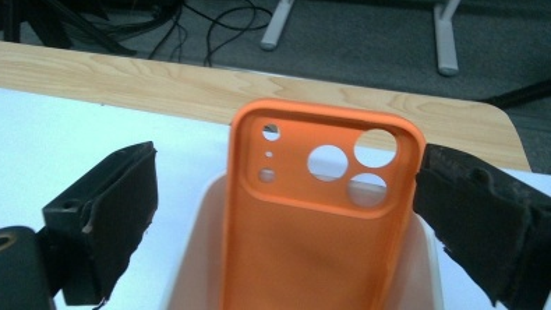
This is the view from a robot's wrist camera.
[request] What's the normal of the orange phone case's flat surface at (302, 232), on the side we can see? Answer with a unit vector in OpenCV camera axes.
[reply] [-0.13, 0.27, -0.96]
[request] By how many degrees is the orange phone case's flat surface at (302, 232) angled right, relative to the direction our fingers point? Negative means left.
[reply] -11
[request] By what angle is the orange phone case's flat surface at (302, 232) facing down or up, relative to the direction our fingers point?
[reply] Up by 5 degrees
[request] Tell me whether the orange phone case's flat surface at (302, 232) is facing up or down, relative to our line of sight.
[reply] Down
